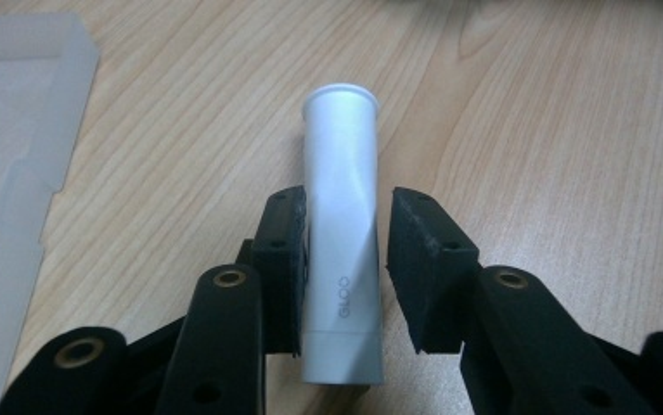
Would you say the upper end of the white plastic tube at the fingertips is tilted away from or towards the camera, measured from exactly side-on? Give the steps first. Ends: upper (338,85); lower (346,383)
Axis, lower to upper (right, down, forward): x=-0.01, y=-0.93, z=0.37
Result: Away
